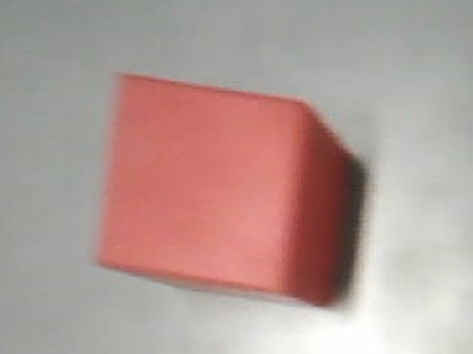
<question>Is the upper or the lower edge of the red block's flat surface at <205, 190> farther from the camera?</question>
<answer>upper</answer>
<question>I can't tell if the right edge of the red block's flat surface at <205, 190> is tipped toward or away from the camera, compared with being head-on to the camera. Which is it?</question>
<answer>toward</answer>
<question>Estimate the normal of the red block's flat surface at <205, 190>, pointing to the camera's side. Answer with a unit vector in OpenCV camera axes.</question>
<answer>[-0.30, -0.21, -0.93]</answer>
